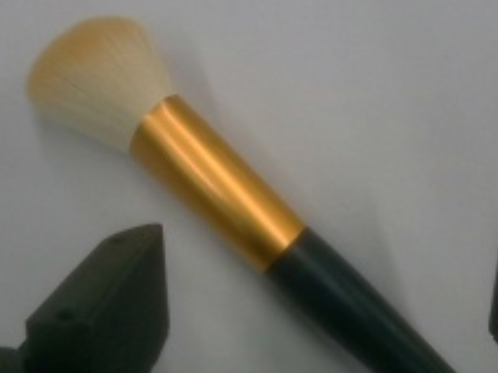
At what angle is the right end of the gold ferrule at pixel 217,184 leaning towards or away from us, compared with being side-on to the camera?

9° towards.

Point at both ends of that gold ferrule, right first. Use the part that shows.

283,249 and 147,116

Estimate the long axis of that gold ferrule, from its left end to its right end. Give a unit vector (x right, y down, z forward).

x=0.71, y=0.70, z=-0.11

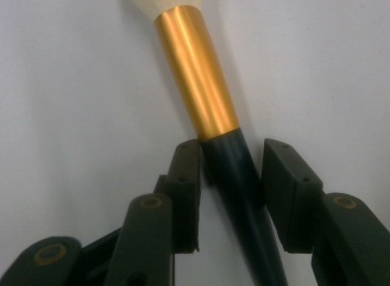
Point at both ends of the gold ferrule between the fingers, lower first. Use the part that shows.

218,136 and 176,7

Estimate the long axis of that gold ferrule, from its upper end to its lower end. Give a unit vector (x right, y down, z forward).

x=0.32, y=0.95, z=0.06

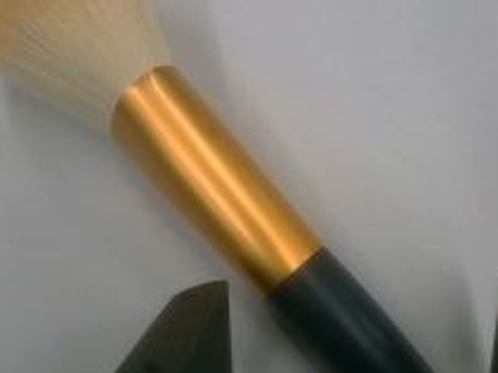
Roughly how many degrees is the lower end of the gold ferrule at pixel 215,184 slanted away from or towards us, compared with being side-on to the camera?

12° towards.

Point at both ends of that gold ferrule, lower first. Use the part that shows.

290,272 and 130,86

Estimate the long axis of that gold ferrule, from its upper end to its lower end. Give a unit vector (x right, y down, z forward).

x=0.65, y=0.75, z=-0.16

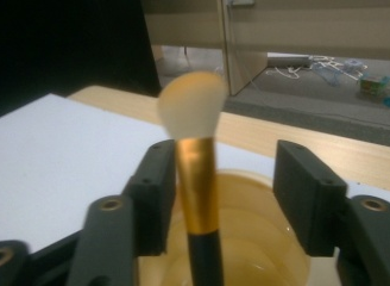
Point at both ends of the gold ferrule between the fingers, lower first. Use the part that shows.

202,233 and 194,138

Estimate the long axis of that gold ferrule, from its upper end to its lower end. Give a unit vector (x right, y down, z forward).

x=0.09, y=0.99, z=0.07

